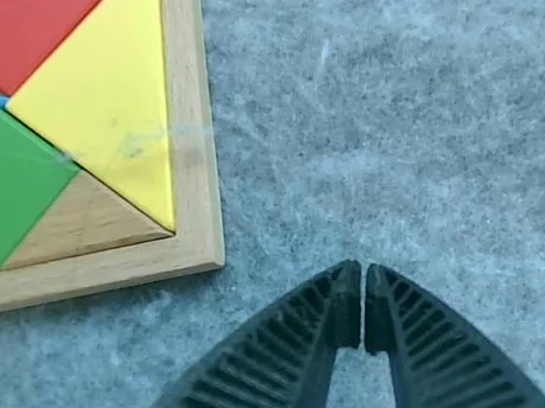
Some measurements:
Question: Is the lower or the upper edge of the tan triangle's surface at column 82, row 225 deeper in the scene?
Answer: The upper edge.

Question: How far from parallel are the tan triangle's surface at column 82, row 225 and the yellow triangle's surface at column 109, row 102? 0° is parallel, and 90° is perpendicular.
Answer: 2°.

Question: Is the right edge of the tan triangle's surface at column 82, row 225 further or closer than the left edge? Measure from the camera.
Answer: Closer.

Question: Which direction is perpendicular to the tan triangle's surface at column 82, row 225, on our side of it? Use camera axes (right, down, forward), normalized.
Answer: x=-0.26, y=-0.23, z=-0.94

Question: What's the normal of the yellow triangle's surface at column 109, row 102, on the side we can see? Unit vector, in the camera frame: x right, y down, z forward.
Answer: x=-0.24, y=-0.25, z=-0.94

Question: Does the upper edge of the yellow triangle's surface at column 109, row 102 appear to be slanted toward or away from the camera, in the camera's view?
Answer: Away from the camera.

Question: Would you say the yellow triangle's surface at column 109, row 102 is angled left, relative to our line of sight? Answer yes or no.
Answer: Yes.

